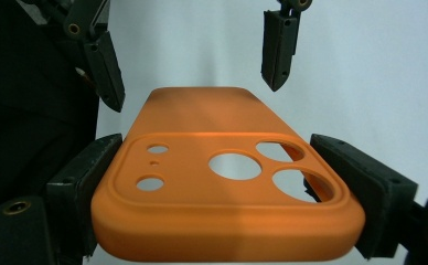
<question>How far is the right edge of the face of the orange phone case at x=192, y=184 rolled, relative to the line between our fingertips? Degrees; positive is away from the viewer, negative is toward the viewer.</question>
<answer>0</answer>
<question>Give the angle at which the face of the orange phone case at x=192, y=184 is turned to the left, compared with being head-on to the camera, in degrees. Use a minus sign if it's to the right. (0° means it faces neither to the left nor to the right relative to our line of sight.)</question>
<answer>-1</answer>
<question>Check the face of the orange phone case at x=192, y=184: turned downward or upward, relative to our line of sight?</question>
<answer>up</answer>
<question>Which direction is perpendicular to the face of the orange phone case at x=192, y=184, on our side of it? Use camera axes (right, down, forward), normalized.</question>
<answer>x=0.05, y=-0.86, z=-0.50</answer>
